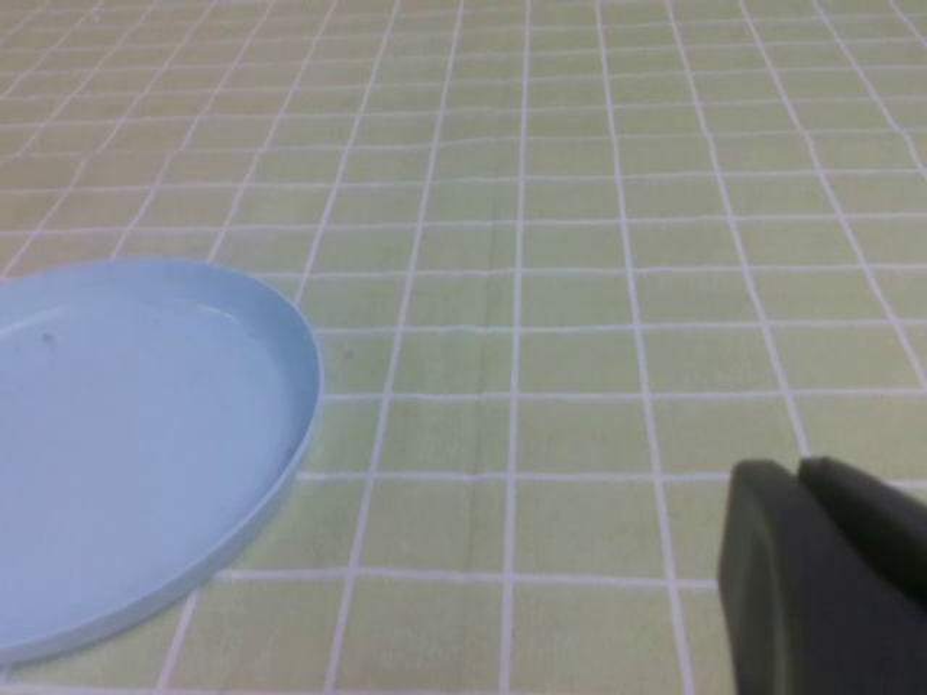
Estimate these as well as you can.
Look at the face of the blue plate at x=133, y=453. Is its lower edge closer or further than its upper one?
Closer.
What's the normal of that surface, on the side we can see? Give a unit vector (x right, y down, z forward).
[-0.07, -0.75, -0.66]
